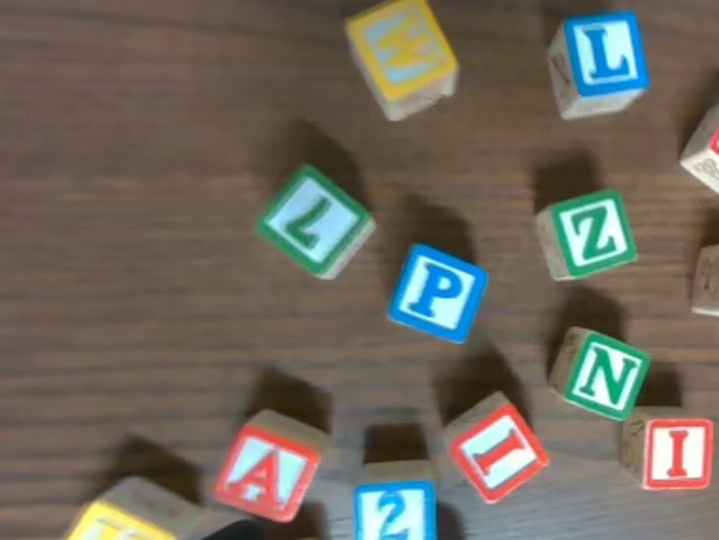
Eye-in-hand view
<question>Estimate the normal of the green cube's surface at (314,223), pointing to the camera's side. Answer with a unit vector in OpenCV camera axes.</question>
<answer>x=-0.08, y=-0.04, z=-1.00</answer>
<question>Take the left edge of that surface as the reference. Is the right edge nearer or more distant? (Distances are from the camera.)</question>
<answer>nearer</answer>
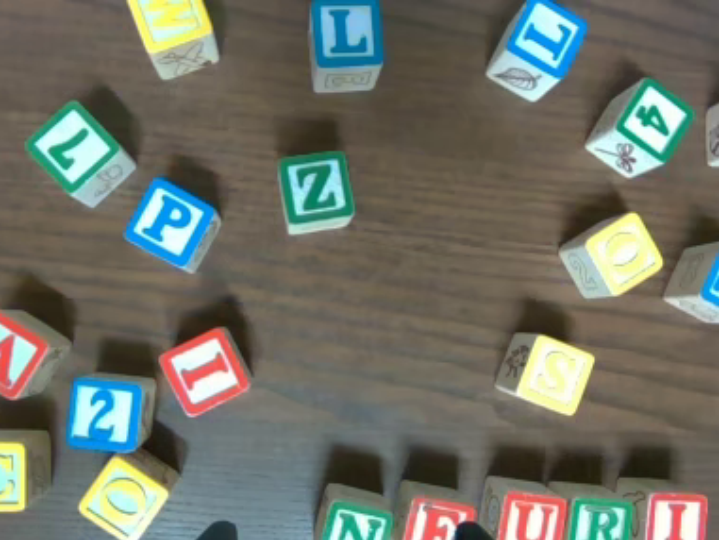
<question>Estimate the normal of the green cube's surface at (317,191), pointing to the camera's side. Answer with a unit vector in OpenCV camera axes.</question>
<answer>x=0.12, y=-0.08, z=-0.99</answer>
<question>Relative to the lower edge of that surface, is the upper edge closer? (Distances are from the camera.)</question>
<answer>no</answer>
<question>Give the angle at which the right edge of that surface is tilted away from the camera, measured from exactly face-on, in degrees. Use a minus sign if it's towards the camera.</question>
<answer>3</answer>
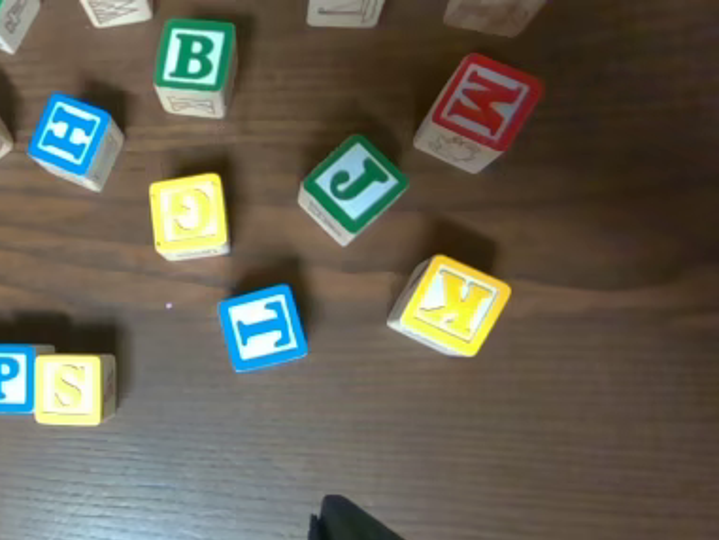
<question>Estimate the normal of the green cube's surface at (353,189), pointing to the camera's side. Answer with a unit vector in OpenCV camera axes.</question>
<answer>x=0.12, y=-0.13, z=-0.98</answer>
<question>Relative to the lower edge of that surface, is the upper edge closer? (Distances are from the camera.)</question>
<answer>no</answer>
